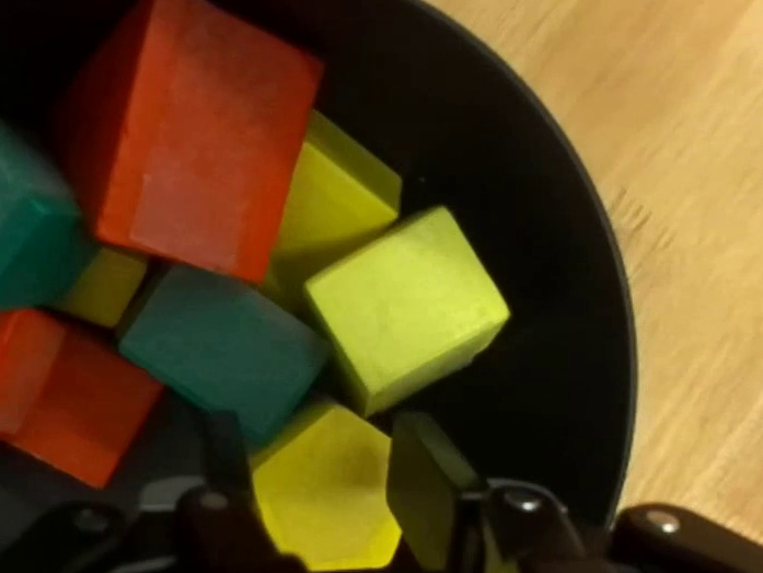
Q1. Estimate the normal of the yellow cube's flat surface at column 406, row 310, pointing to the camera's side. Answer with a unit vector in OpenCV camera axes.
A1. x=0.20, y=-0.15, z=-0.97

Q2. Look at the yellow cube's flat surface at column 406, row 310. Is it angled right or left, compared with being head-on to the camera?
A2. right

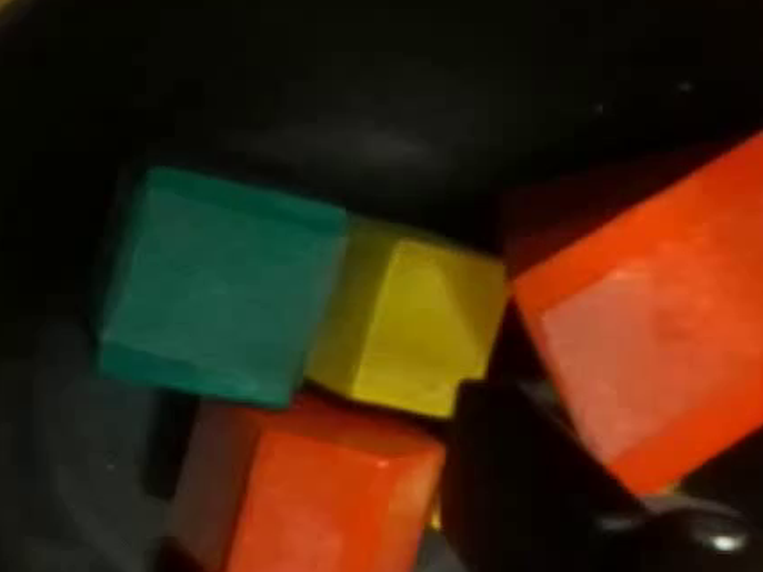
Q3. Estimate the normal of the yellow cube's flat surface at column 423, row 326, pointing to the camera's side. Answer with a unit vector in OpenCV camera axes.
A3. x=0.40, y=0.22, z=-0.89

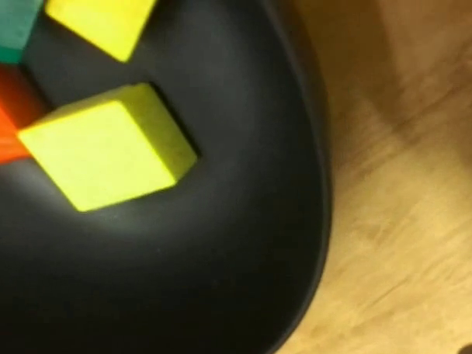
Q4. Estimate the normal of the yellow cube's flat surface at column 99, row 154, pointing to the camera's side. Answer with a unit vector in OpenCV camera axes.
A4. x=-0.34, y=0.43, z=-0.84

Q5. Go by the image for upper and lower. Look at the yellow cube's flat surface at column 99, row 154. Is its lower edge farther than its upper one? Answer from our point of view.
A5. yep

